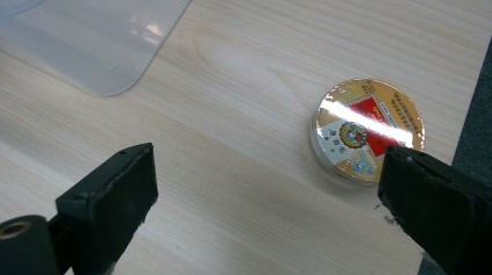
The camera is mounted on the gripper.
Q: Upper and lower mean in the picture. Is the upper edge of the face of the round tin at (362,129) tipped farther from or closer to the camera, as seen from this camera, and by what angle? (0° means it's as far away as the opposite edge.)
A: Farther by 18 degrees
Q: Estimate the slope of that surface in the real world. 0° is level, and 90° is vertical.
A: 0 degrees
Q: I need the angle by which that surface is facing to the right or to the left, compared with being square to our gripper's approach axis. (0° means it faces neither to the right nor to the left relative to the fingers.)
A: Left by 1 degree
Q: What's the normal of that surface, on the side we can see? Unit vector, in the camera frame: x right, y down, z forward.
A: [-0.01, -0.25, -0.97]
